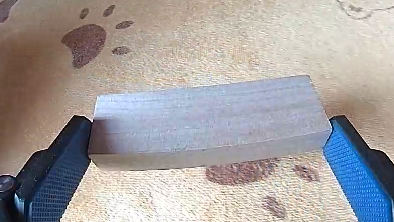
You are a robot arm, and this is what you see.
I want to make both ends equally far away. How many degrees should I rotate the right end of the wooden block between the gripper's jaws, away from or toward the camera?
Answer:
Turn it away from the camera by 2 degrees
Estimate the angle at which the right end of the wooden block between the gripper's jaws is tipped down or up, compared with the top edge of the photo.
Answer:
Up by 5 degrees
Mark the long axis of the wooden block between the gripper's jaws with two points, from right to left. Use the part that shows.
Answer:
(328,112) and (87,131)
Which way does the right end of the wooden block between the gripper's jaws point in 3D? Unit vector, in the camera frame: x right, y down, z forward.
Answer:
[0.99, -0.08, -0.07]
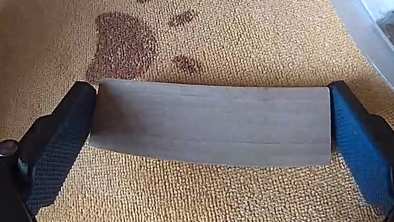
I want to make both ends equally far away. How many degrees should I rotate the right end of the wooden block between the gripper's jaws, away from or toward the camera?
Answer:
Turn it away from the camera by 6 degrees
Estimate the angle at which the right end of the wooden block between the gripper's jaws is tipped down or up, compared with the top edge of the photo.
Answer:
Down by 3 degrees
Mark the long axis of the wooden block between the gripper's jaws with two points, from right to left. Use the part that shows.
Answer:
(331,125) and (91,112)
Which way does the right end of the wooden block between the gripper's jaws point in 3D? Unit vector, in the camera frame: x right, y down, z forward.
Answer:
[0.99, 0.06, -0.14]
